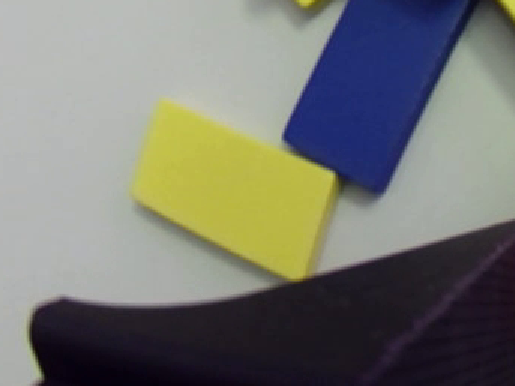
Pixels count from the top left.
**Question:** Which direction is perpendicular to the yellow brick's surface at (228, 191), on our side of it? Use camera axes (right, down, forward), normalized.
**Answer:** x=-0.46, y=-0.03, z=-0.89

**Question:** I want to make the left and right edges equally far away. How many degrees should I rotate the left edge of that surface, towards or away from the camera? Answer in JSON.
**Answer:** {"turn": "towards", "degrees": 30}

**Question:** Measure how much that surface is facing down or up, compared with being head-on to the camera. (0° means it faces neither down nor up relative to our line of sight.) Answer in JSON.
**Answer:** {"direction": "up", "degrees": 2}

